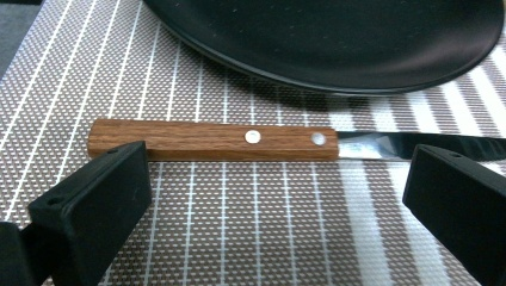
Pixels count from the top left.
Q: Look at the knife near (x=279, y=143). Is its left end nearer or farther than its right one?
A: nearer
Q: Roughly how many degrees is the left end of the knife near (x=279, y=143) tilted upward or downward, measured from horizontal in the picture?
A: up by 1 degree
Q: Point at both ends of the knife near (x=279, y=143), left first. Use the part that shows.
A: (x=87, y=138) and (x=505, y=149)
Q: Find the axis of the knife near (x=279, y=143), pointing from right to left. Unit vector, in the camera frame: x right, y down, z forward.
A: [-0.98, -0.02, -0.19]
